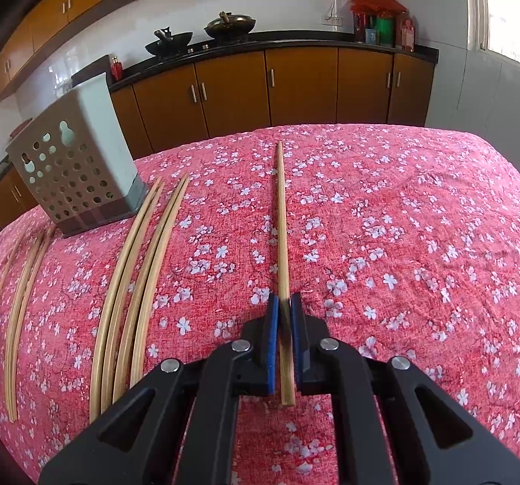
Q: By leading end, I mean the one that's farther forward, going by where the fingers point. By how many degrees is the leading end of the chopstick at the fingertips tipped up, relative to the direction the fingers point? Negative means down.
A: 34
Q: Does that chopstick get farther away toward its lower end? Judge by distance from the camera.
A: No
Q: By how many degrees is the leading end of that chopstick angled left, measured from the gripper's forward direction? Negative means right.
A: 2
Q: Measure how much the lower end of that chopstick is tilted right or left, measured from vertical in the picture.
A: Right by 2 degrees
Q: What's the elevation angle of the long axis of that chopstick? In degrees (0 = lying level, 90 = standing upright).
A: 0 degrees
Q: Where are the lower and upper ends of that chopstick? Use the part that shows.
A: 288,406 and 279,141
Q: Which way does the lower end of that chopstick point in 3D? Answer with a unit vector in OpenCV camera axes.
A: x=-0.04, y=0.75, z=-0.66
